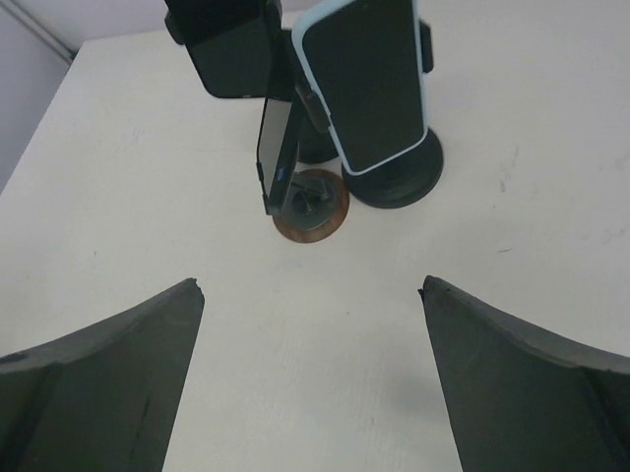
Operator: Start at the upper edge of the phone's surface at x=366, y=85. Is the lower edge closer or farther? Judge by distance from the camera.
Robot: farther
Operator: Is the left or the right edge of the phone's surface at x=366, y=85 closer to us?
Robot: left
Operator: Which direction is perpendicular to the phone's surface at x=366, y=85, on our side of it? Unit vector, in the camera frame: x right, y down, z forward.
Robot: x=0.30, y=0.80, z=-0.52
